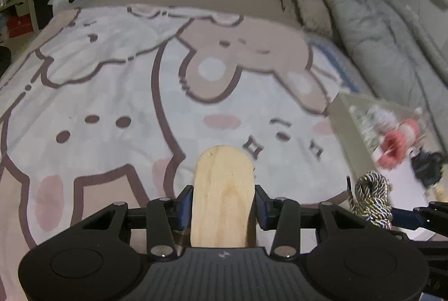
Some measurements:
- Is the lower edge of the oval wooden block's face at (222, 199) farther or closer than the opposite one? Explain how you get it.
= Normal (right, down, forward): [0.06, -0.63, -0.78]
Result: Closer.
